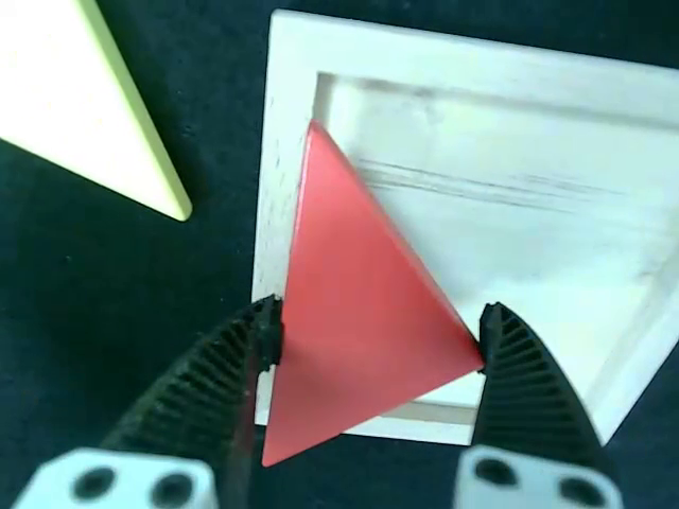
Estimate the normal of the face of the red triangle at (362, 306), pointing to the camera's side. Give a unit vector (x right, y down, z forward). [-0.09, 0.40, -0.91]
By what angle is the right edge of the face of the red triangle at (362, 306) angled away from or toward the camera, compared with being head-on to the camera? 3° toward the camera
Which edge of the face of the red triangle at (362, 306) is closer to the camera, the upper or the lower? The upper edge
